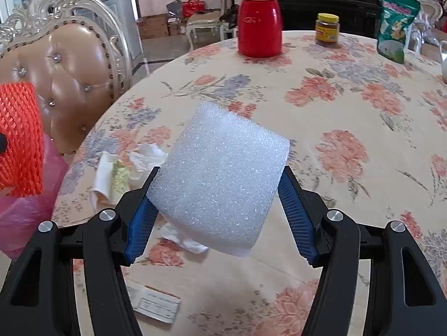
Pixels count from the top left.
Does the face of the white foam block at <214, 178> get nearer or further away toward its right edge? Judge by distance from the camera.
Nearer.

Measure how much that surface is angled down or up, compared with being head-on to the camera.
Up by 21 deg.

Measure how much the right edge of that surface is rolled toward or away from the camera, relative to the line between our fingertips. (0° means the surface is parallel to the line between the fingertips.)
Toward by 7 deg.

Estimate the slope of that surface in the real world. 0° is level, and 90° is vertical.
18 deg.

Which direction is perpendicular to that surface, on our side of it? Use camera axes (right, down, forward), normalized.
[-0.11, -0.39, -0.91]

